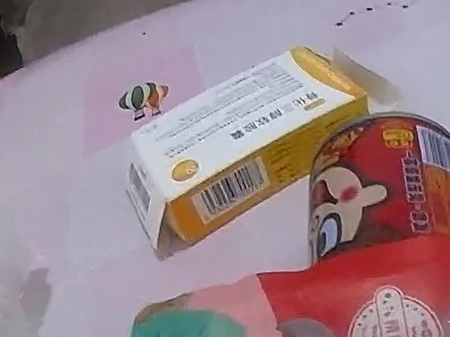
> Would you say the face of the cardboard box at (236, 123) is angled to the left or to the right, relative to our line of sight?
Left.
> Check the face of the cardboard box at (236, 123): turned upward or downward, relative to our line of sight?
Up.
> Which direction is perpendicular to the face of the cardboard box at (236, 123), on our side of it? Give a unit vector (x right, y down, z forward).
x=-0.29, y=-0.70, z=-0.65
